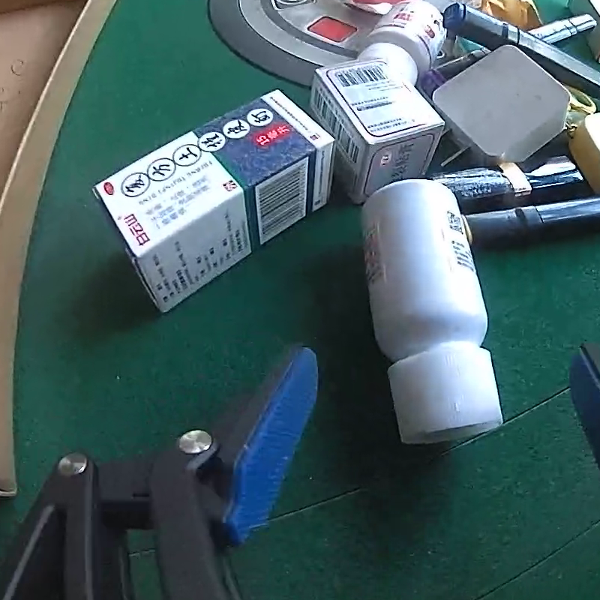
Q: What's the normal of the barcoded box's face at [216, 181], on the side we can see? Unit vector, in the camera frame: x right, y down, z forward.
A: [0.04, -0.44, -0.90]
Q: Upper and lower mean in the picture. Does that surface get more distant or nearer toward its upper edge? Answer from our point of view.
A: more distant
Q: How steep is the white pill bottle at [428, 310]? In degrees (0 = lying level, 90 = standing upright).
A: 7°
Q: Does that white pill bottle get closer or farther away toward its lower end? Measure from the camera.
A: closer
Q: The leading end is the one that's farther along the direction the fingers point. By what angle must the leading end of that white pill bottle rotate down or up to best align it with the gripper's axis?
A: turn it down by 48°
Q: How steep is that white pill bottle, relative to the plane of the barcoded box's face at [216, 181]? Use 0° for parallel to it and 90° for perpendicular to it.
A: 6°
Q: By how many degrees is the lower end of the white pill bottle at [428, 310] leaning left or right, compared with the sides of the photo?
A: right by 11°
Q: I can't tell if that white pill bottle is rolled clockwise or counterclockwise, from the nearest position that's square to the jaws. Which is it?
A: counterclockwise
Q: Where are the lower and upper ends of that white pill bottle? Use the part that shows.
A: [453, 439] and [404, 180]
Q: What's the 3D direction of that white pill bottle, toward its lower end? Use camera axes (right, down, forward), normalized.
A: [0.07, 0.94, -0.33]
